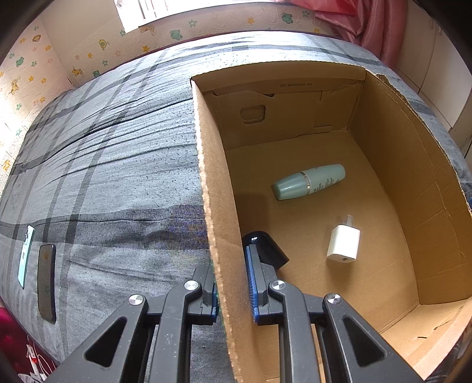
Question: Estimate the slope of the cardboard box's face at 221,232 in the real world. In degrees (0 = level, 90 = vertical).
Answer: 76 degrees

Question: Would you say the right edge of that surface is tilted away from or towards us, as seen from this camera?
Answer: Away

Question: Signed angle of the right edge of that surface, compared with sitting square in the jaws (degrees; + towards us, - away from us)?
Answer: -66

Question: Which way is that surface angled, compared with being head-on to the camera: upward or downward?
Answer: Up

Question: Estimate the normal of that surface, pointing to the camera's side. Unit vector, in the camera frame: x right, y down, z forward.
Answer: [0.92, -0.32, -0.21]

